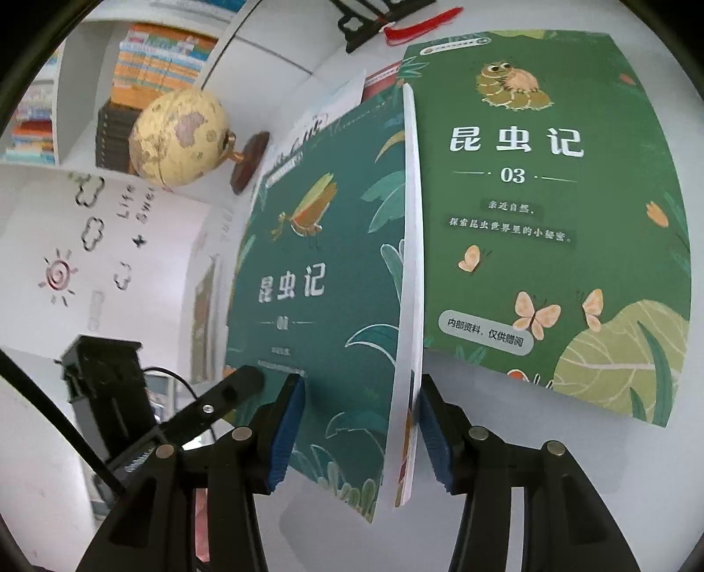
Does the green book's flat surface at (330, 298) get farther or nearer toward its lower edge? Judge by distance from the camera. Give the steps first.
Normal (right, down, forward): [-0.65, -0.25, -0.72]
Result: nearer
